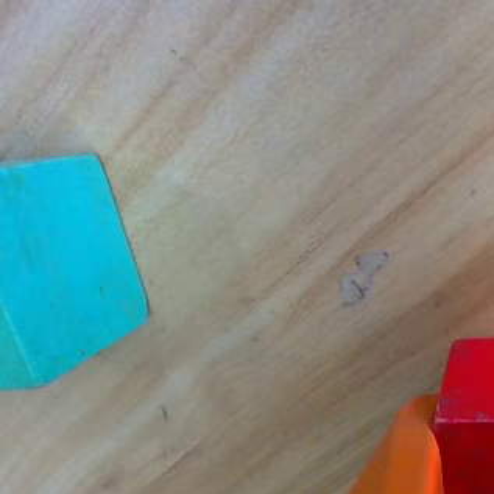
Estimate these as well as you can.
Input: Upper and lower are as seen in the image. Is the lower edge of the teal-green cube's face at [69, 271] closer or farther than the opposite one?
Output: Closer
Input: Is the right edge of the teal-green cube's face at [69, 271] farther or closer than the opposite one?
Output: Farther
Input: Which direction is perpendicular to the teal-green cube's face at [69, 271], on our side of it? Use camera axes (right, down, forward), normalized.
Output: [0.90, -0.10, -0.43]
